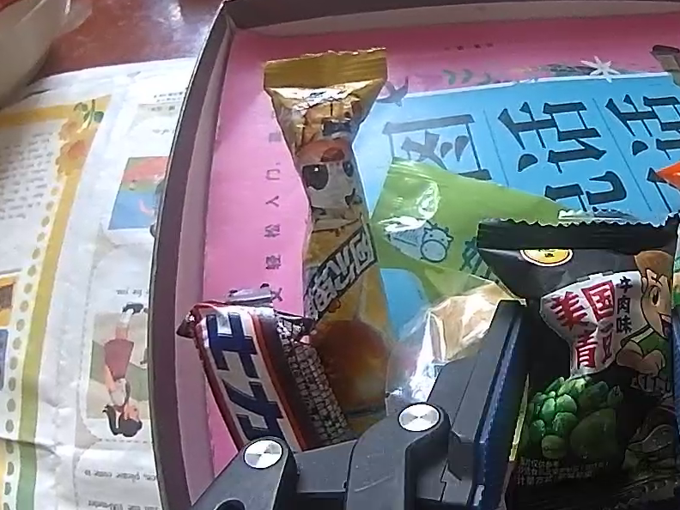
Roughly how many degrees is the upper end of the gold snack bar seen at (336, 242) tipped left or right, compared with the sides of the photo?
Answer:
8° left
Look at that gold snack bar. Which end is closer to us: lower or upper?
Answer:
the lower end
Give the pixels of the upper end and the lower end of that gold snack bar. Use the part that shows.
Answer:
(321, 51) and (375, 430)
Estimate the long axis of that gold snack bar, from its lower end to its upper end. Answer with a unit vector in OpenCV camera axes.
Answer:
x=-0.14, y=-0.98, z=0.17
